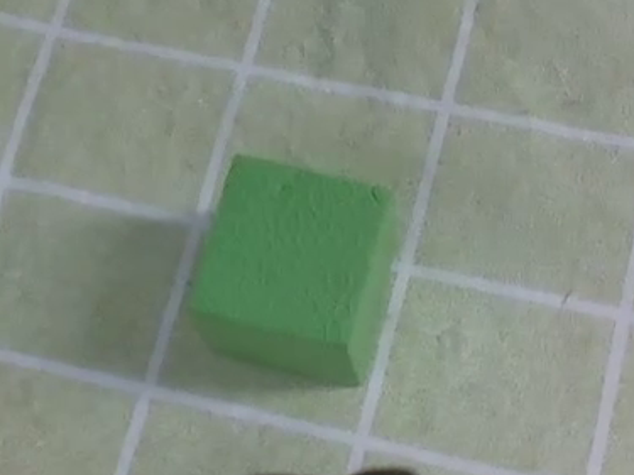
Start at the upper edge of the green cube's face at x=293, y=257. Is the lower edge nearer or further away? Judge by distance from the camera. nearer
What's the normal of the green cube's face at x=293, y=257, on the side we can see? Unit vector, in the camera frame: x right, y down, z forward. [-0.09, -0.34, -0.94]
